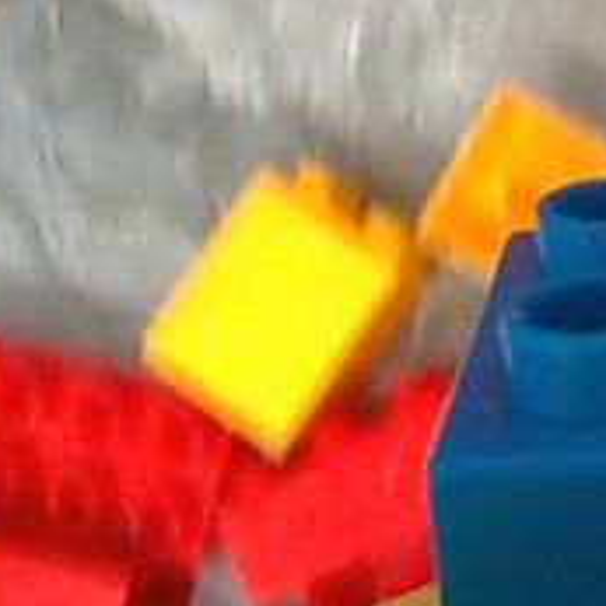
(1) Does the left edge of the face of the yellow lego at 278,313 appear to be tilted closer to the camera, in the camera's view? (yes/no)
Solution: No
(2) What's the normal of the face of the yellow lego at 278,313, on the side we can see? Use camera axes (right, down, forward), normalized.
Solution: (-0.32, -0.03, -0.95)
